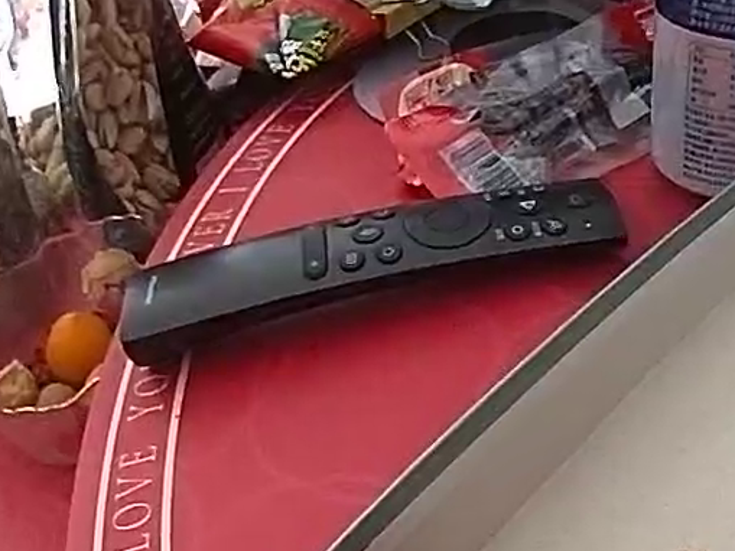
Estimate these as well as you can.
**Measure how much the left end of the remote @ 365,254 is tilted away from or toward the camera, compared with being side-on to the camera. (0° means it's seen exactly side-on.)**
Away from the camera by 1°

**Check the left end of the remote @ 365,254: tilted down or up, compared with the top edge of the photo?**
Down

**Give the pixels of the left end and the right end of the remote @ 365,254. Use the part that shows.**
115,321 and 622,201

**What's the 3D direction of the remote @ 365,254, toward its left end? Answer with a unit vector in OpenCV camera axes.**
x=-0.98, y=0.21, z=0.02

